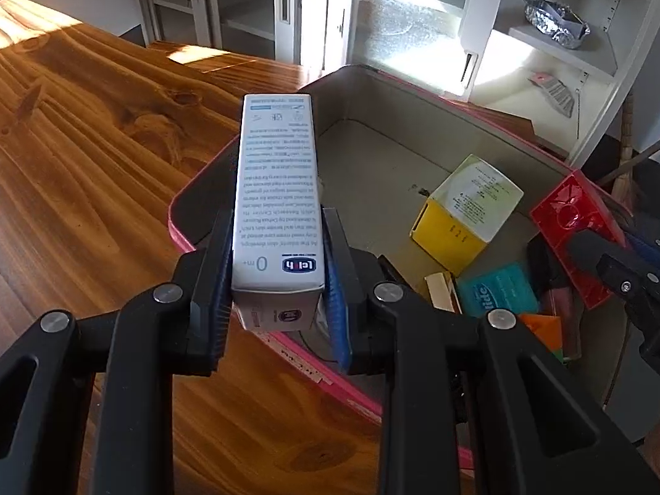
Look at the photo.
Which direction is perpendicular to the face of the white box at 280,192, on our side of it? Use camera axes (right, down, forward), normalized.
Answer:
x=0.09, y=-0.45, z=-0.89
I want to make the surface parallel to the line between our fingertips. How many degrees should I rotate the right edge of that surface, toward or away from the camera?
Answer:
Turn it away from the camera by 2 deg.
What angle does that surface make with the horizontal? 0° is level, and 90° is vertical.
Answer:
2 deg.
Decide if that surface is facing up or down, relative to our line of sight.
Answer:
Up.
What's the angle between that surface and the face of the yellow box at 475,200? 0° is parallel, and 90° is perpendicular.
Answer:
1 deg.
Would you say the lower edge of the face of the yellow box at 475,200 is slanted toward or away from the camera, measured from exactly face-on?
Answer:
Toward.
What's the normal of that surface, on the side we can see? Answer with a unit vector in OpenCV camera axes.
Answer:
x=0.10, y=-0.45, z=-0.88
